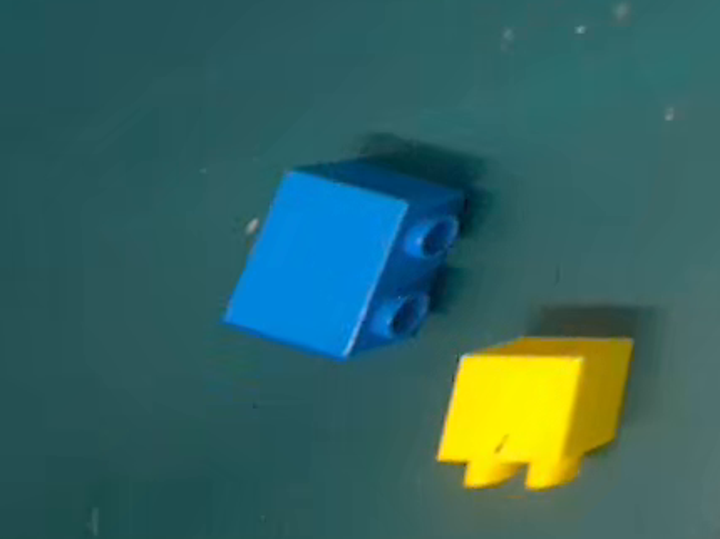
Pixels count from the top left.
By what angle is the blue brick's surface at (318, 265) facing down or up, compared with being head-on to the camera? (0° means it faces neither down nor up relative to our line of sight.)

Up by 1 degree

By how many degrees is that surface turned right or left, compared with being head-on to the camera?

Left by 47 degrees

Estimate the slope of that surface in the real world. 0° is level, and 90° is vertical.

3 degrees

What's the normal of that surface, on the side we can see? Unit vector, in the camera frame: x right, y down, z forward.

x=-0.72, y=0.00, z=-0.69

